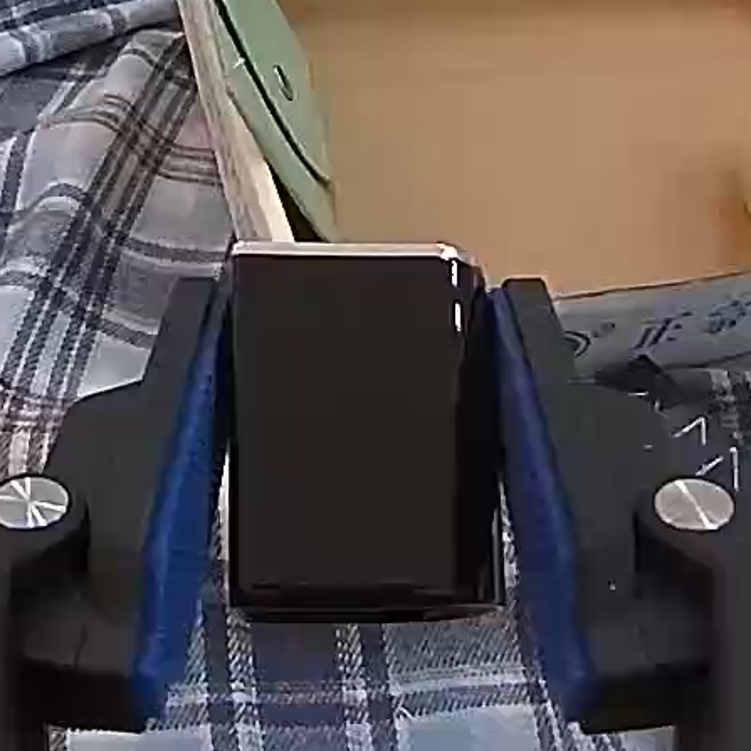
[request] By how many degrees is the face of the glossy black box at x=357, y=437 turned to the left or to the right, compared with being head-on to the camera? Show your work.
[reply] Normal (right, down, forward): [0.06, -0.12, -0.99]
Result: Right by 2 degrees
